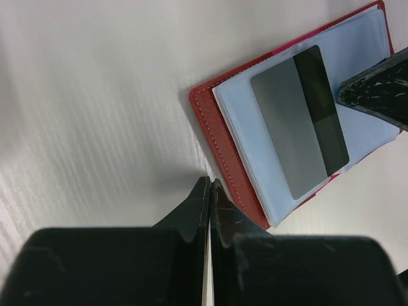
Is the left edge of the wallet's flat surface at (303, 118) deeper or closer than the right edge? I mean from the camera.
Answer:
Closer.
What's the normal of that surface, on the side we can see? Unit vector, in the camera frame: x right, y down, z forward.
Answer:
x=0.33, y=0.14, z=-0.93
